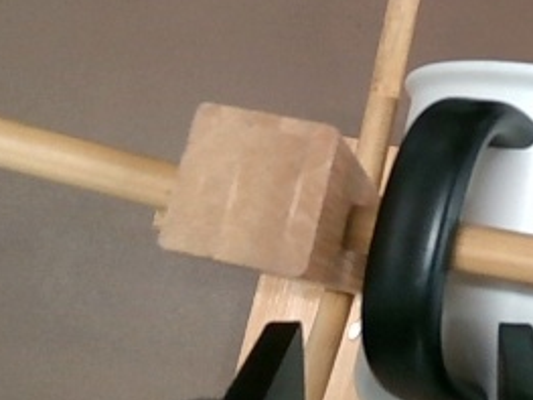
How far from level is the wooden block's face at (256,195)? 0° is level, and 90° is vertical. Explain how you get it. Normal (right, down, forward): (-0.22, -0.09, -0.97)
Up: (-0.18, -0.17, -0.97)
Result: 5°
